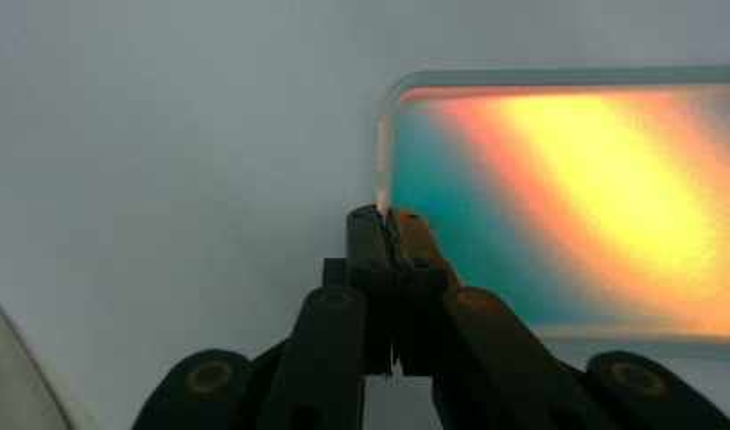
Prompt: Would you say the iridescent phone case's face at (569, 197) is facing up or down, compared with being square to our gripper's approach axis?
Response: up

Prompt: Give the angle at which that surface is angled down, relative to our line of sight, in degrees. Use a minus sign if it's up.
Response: 3

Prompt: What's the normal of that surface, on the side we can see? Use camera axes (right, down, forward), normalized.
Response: [-0.05, 0.09, -0.99]

